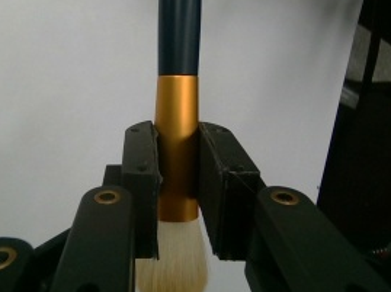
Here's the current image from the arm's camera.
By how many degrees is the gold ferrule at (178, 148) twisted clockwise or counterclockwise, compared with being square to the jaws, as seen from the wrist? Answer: Counterclockwise by 2 degrees
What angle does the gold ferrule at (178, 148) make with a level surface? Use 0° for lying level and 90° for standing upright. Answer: 31 degrees
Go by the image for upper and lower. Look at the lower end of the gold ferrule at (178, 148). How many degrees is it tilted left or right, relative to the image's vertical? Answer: Right by 1 degree
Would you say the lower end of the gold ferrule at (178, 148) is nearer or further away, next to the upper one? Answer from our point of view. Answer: Further away
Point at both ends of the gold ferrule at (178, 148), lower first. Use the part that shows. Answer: (180, 221) and (176, 75)
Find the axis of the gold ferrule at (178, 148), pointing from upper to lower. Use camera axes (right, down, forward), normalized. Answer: [0.01, 0.99, 0.16]
